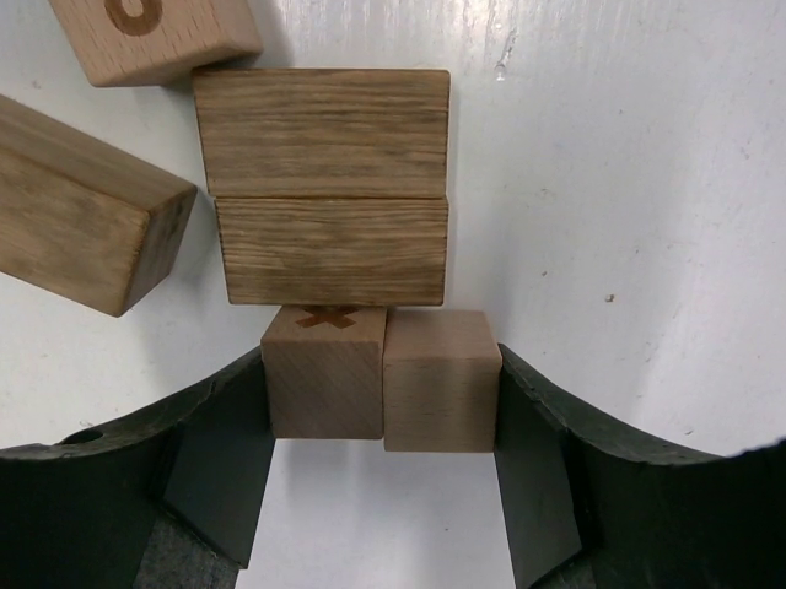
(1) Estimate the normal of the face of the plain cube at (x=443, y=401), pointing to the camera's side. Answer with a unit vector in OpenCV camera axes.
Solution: [-0.03, 0.38, -0.93]
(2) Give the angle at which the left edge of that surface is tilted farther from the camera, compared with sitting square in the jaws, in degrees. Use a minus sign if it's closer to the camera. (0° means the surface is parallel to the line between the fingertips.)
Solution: 0
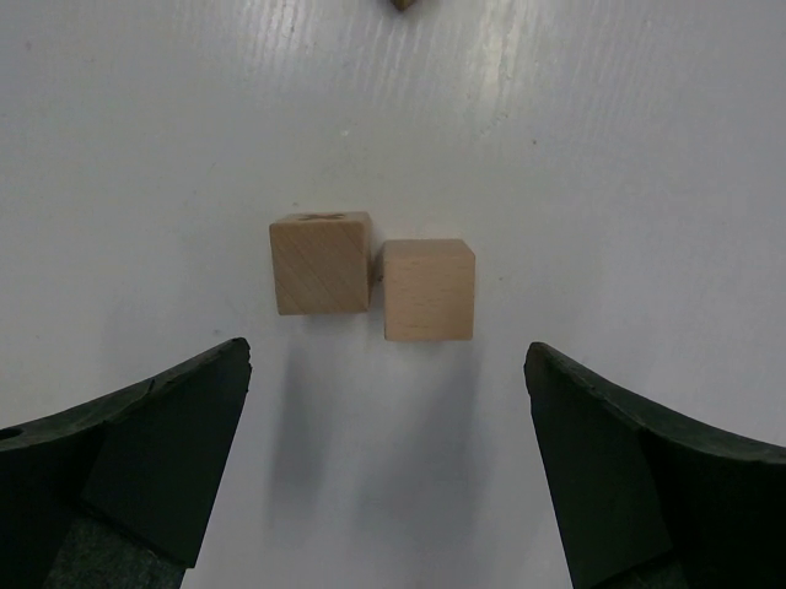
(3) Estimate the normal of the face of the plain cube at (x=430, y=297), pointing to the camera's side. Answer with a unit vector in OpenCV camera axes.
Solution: [0.08, 0.26, -0.96]
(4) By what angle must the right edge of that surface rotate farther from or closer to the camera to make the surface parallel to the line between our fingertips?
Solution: Turn it closer to the camera by 6°.
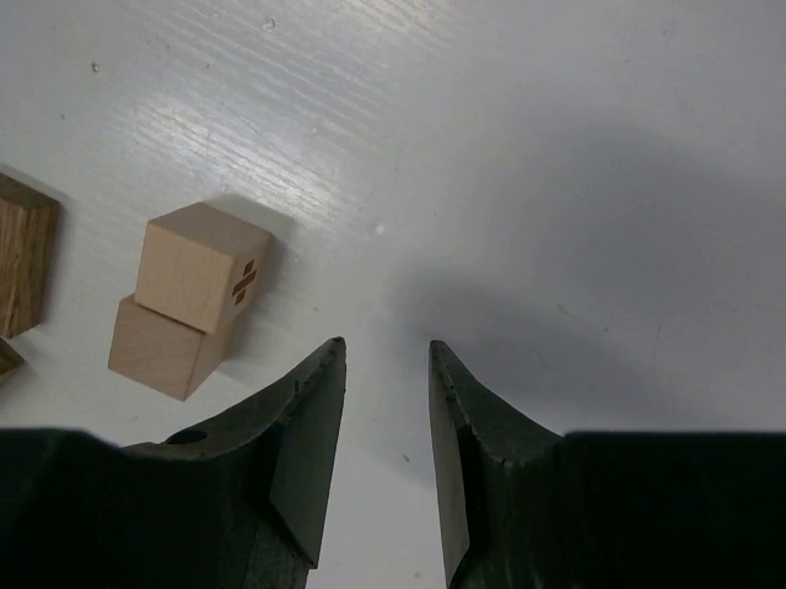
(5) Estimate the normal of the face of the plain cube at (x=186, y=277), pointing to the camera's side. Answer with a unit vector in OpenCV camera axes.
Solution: [-0.16, 0.35, -0.93]
